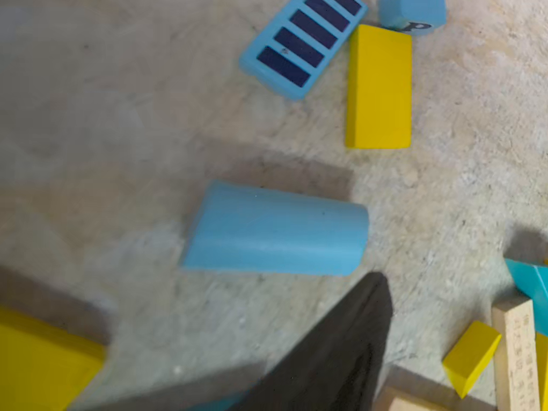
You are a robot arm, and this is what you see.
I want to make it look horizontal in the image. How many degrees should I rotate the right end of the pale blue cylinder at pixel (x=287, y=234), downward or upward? Turn it 4° upward.
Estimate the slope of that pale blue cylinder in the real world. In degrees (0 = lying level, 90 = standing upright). 0°.
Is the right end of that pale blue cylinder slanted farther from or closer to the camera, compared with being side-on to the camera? Farther from the camera.
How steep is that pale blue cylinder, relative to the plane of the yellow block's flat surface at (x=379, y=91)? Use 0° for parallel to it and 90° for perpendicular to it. 1°.
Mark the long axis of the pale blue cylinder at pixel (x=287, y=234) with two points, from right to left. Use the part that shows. (x=367, y=240) and (x=191, y=227)
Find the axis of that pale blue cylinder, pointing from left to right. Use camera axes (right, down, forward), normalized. [0.96, 0.20, 0.20]
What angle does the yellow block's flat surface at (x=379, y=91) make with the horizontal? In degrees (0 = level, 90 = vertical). 1°.
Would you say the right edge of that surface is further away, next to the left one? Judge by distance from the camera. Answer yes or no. Yes.
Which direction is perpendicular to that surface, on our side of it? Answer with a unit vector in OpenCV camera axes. [0.18, 0.06, -0.98]
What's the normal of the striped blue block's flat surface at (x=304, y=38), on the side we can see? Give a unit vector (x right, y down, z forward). [0.19, 0.06, -0.98]
